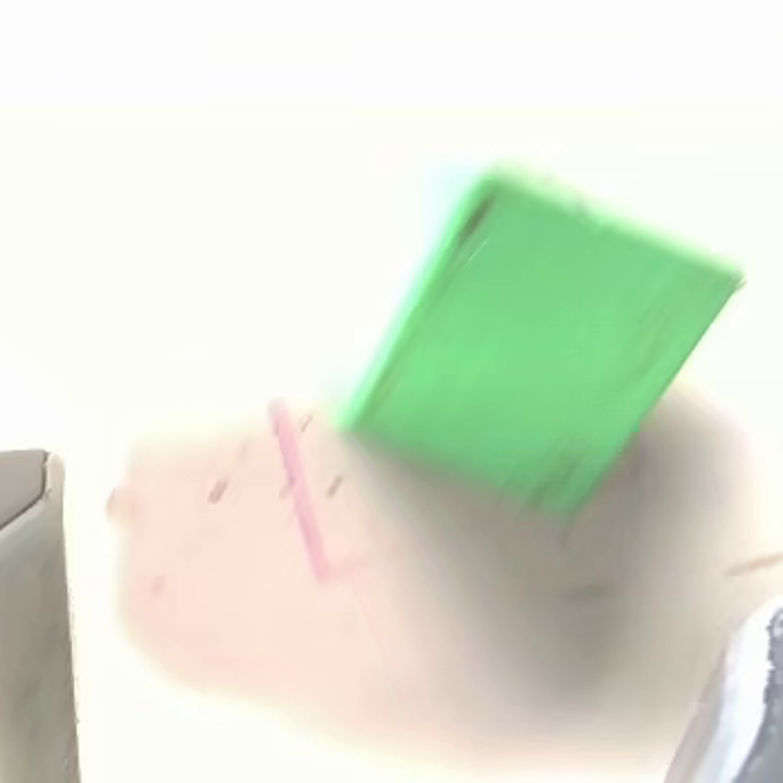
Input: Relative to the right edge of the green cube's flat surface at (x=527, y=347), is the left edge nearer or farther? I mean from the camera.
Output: Nearer
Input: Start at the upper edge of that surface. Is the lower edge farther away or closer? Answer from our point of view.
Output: Farther away
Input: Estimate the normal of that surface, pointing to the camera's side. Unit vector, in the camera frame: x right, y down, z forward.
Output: x=0.15, y=0.28, z=-0.95
